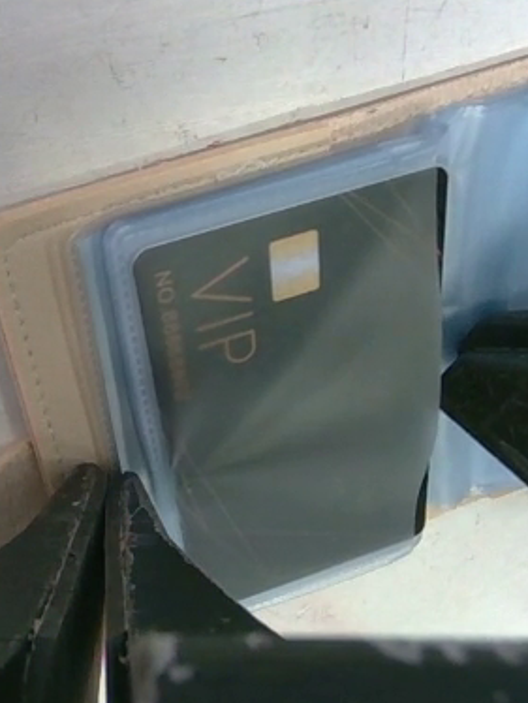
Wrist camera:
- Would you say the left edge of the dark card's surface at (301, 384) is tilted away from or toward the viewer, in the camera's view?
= Toward
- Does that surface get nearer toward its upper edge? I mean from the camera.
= Yes
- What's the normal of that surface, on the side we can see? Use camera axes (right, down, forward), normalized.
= x=0.42, y=0.45, z=-0.79
